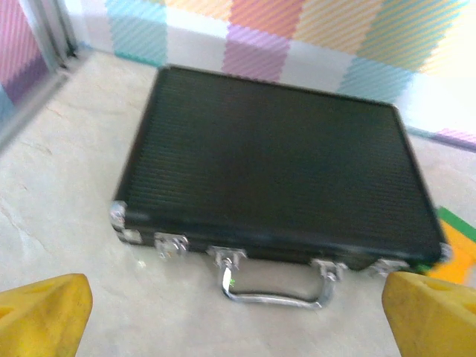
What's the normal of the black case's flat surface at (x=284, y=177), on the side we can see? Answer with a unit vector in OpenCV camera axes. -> [0.16, -0.55, -0.82]
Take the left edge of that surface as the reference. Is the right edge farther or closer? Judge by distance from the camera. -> Farther
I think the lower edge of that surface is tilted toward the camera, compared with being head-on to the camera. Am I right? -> Yes
